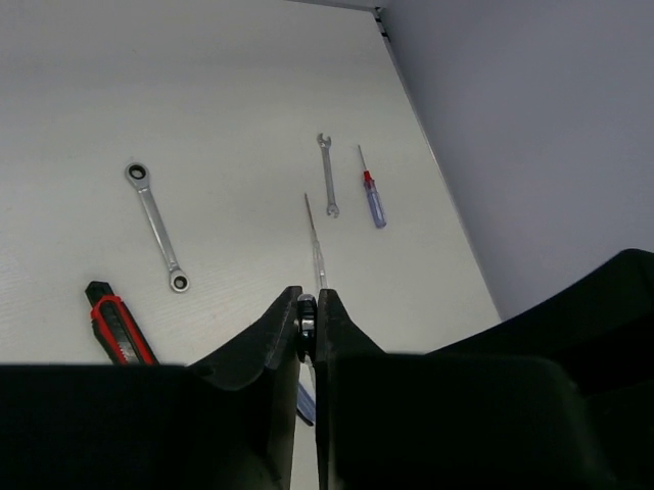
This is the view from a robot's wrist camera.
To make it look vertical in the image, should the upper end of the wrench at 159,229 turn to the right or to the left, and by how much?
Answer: Turn it to the right by 21°.
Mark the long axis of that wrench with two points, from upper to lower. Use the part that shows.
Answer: 134,162 and 182,292
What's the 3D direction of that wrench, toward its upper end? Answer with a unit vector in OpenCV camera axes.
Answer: (-0.37, -0.93, 0.05)
